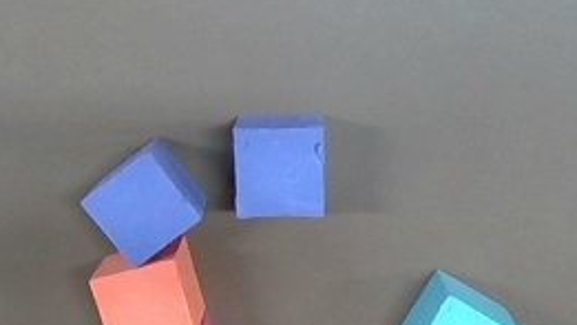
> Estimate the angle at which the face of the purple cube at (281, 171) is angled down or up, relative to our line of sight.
down by 11°
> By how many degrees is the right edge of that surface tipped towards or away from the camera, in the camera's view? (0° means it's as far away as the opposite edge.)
towards the camera by 3°
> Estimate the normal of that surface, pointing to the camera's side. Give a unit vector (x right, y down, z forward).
(-0.05, 0.18, -0.98)
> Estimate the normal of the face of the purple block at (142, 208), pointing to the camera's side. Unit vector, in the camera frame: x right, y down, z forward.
(-0.03, 0.19, -0.98)
